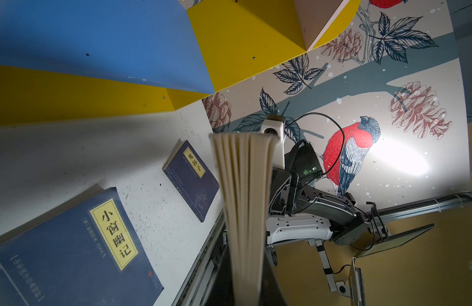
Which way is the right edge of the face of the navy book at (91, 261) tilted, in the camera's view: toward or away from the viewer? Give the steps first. Normal (right, down, forward): [0.90, -0.27, -0.34]
Result: away from the viewer
